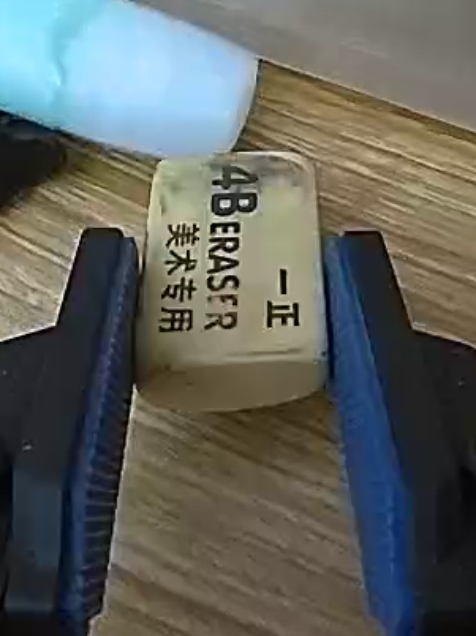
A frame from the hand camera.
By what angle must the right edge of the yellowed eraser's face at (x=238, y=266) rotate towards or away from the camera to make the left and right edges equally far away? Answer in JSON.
{"turn": "away", "degrees": 6}

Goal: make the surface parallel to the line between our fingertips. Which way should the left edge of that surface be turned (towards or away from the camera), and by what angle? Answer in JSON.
{"turn": "towards", "degrees": 6}

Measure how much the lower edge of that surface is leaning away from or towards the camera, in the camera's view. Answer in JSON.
{"direction": "towards", "degrees": 38}

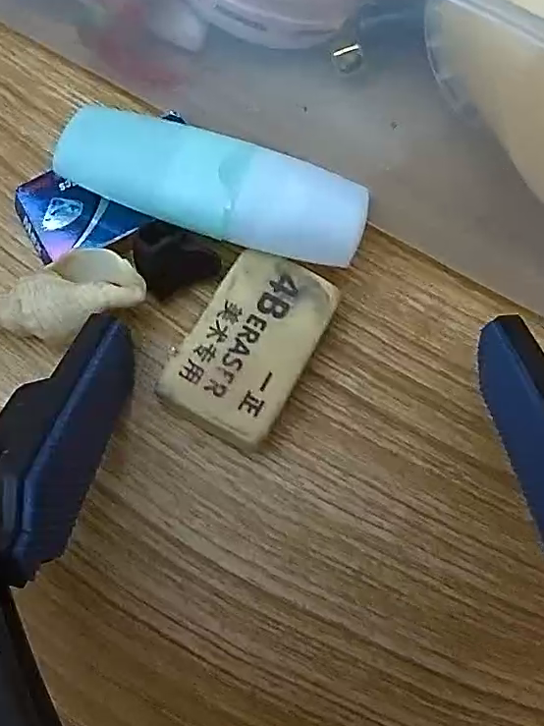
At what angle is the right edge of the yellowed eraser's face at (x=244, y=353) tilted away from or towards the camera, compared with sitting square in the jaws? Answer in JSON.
{"direction": "away", "degrees": 7}

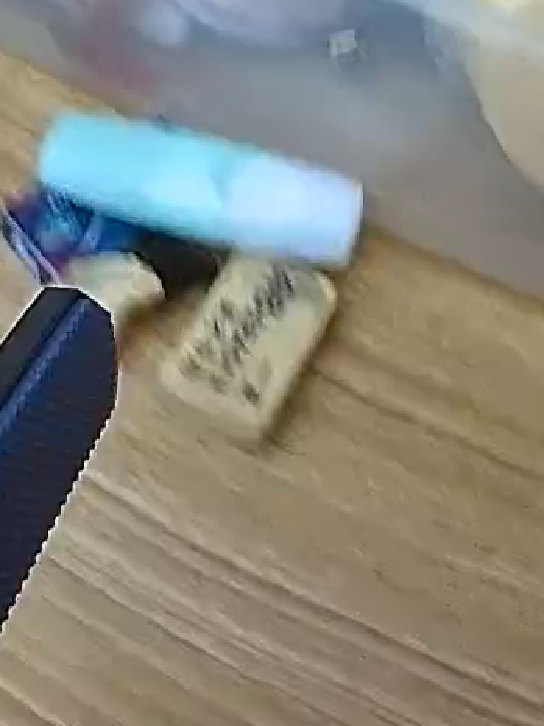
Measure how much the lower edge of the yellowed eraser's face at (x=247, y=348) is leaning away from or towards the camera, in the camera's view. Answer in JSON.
{"direction": "towards", "degrees": 29}

